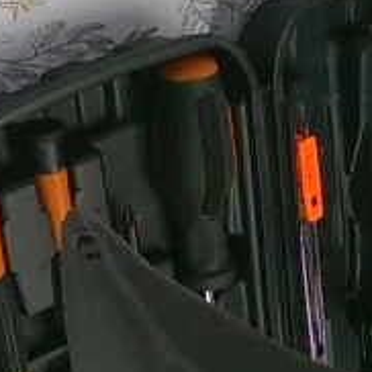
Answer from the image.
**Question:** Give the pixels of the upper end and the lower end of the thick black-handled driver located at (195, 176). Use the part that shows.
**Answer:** (187, 56) and (202, 299)

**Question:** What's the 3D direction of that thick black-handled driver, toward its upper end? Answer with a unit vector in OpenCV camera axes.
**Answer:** (-0.05, -0.86, -0.50)

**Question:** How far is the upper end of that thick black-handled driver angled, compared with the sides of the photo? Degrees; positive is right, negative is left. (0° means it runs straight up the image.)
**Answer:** -4

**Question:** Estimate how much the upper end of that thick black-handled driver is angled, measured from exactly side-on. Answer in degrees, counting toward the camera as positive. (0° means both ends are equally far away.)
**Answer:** 30

